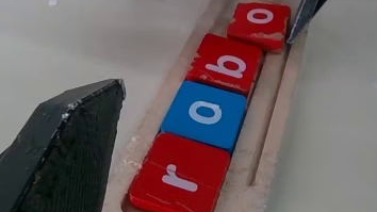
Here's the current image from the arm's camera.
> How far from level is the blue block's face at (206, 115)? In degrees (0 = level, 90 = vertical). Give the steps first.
Normal (right, down, forward): [0.06, -0.65, -0.75]
Up: [0.07, -0.64, -0.77]
Result: 1 degree
